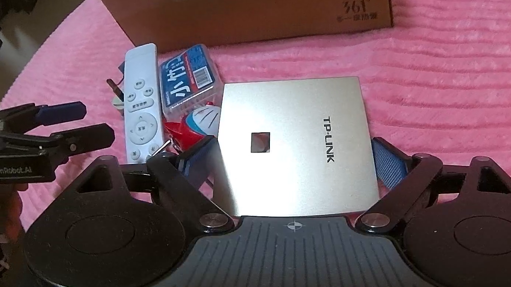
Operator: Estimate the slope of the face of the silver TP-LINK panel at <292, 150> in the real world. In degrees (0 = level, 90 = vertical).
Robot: 14°
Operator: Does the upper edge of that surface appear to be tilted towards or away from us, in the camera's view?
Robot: away
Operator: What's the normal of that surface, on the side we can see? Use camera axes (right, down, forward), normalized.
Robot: [-0.16, -0.40, -0.90]
